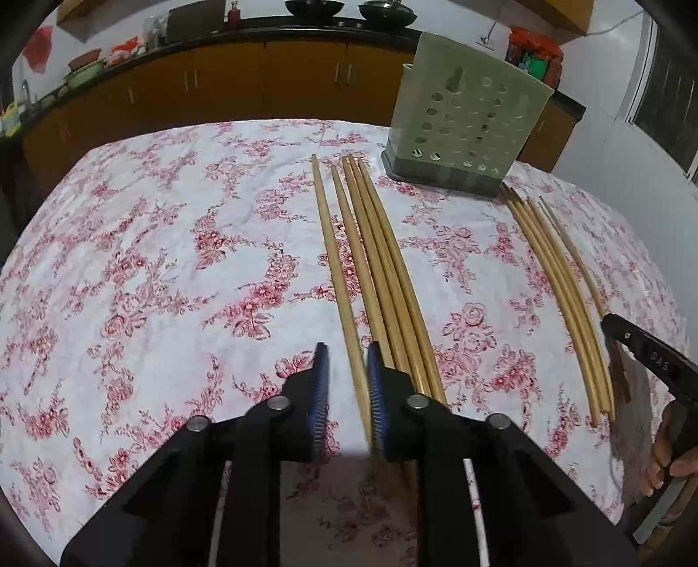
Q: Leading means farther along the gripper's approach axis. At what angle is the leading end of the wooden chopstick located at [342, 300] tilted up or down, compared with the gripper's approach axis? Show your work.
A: Ends: upper [312, 154]; lower [374, 446]
Axis, lower to upper (right, down, forward): (-0.19, -0.81, 0.56)
Fingers: (-0.01, -0.27, 0.96)
Result: 40° up
